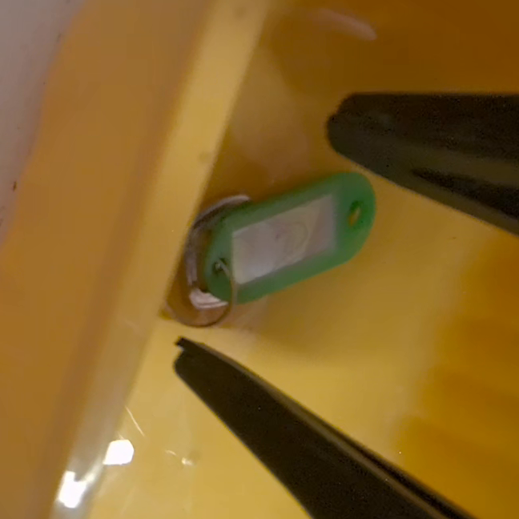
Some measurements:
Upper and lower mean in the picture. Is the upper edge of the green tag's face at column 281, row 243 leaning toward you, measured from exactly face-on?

Yes.

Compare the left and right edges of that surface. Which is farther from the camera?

Right.

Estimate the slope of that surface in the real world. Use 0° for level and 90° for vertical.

6°.

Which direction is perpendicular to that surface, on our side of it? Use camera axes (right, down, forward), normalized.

(0.60, 0.30, -0.74)

